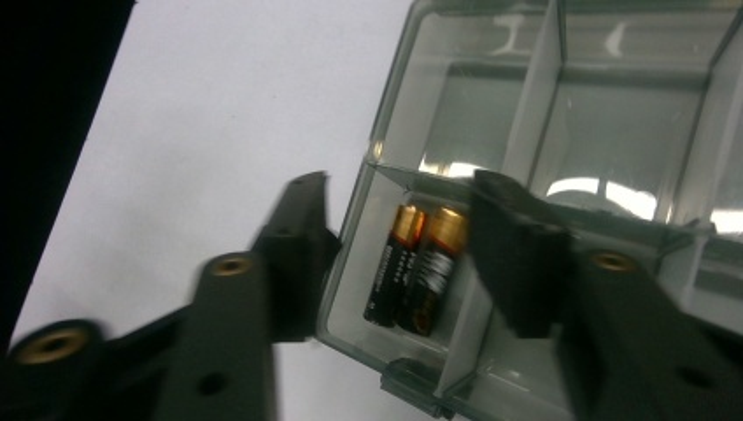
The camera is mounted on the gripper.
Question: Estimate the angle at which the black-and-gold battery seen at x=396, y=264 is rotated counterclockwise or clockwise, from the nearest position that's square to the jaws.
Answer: 19° clockwise.

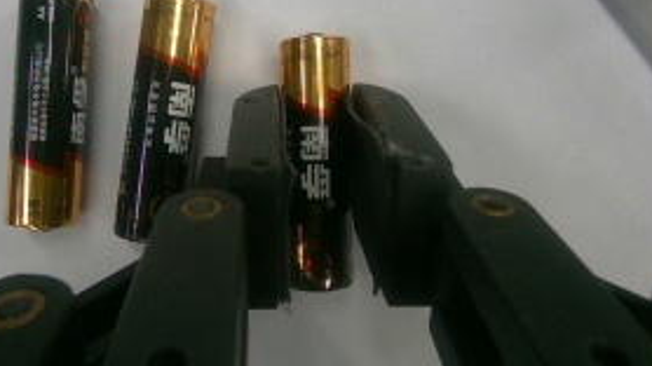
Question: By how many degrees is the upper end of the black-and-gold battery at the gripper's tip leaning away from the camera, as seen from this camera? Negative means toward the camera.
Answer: -3

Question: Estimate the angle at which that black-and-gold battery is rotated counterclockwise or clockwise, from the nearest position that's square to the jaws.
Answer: 2° counterclockwise.

